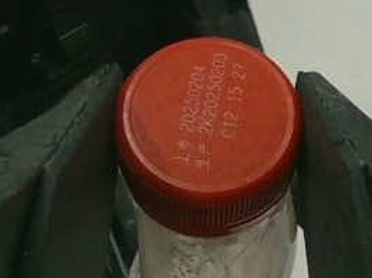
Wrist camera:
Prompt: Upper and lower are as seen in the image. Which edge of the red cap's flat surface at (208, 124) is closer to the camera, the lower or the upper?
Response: lower

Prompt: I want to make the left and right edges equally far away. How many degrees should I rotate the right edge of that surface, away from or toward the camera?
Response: turn it 1° away from the camera

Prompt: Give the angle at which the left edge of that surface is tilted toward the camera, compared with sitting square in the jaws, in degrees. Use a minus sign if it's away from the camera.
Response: 0

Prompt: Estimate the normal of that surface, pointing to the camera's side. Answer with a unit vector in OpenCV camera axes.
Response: [-0.05, -0.46, -0.89]

